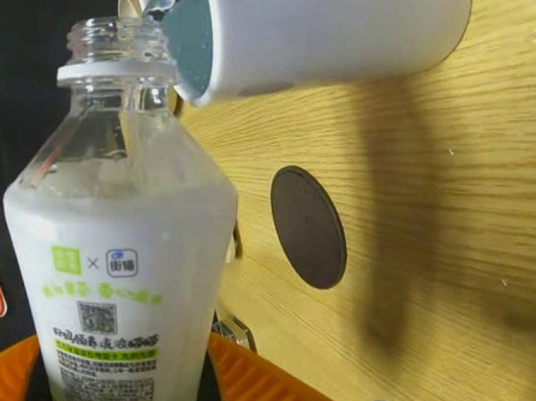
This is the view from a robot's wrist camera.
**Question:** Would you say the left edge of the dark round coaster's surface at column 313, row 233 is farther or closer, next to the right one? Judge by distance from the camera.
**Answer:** Farther

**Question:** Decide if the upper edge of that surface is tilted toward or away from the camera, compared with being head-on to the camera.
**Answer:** Toward

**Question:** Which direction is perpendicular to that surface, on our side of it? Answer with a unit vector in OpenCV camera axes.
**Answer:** [-0.85, 0.28, -0.44]

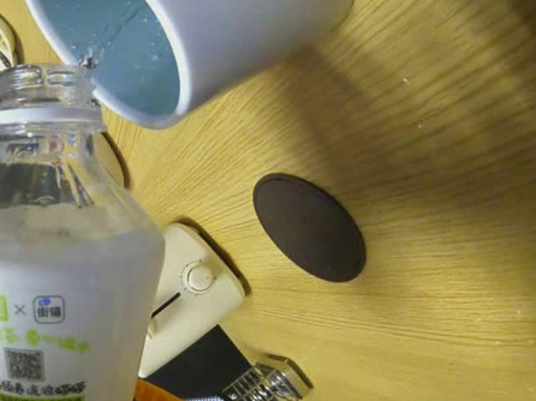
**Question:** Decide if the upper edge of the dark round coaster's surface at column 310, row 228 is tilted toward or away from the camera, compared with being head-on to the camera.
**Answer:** Toward

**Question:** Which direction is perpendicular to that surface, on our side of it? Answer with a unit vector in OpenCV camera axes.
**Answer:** [-0.62, 0.55, -0.56]

